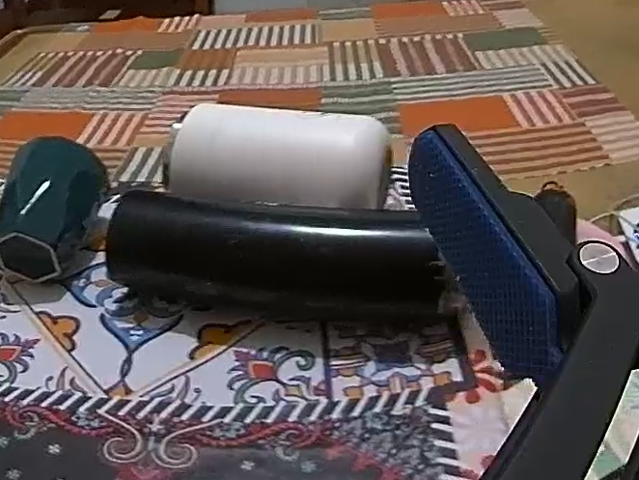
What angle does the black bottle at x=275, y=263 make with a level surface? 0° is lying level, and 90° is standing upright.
0 degrees
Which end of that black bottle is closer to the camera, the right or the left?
right
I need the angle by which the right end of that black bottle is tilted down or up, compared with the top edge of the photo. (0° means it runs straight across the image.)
6 degrees down
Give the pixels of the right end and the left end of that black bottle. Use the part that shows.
x=448, y=274 and x=102, y=236
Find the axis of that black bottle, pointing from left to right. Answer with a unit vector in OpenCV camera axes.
x=0.98, y=0.10, z=-0.15
